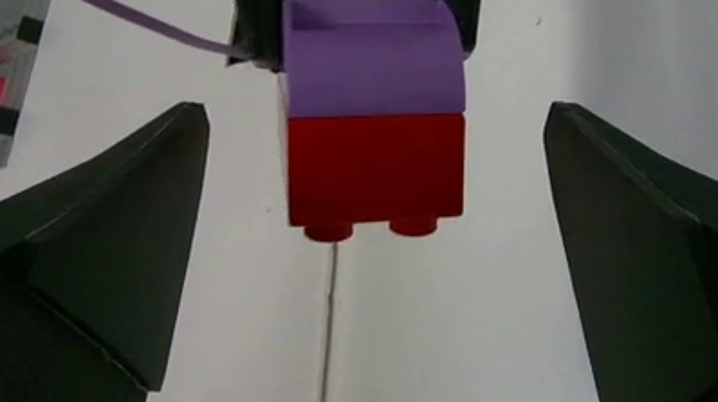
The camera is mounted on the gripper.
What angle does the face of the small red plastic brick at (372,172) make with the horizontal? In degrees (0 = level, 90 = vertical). 58°
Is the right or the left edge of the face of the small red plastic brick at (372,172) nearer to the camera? the left edge
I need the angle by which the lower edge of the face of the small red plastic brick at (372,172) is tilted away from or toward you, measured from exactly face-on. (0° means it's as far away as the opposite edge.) away from me by 18°
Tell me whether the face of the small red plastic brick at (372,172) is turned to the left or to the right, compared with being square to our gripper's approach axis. to the right
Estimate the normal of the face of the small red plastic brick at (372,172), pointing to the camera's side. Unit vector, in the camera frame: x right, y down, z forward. (0.13, 0.35, -0.93)
